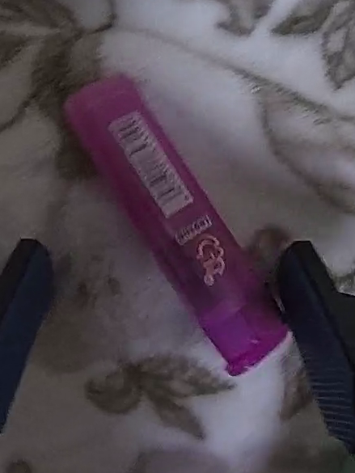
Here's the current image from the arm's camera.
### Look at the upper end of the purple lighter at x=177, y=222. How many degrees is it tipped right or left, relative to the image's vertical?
left by 31°

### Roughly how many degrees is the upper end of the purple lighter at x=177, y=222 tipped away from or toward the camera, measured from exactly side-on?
away by 7°

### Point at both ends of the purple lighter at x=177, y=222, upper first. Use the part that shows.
x=94, y=81 and x=262, y=361

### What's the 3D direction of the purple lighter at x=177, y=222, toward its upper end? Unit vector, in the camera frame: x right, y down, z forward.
x=-0.51, y=-0.86, z=0.09

